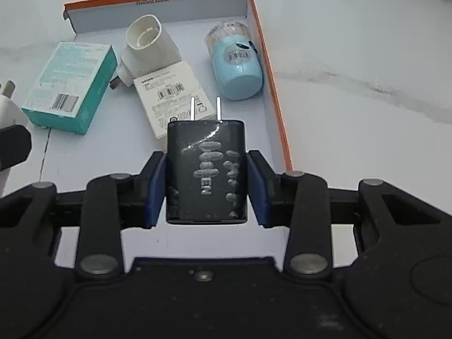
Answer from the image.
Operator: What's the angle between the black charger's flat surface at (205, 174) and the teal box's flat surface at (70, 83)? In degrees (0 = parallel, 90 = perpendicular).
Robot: 13°
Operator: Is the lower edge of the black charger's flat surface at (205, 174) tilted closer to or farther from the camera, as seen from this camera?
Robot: Closer
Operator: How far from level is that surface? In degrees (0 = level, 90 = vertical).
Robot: 14°
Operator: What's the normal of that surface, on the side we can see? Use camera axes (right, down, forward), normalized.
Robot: (0.02, -0.22, -0.98)
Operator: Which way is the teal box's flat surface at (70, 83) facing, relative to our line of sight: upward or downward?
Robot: Up
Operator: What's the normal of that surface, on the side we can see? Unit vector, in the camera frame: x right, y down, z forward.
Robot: (-0.04, -0.43, -0.90)
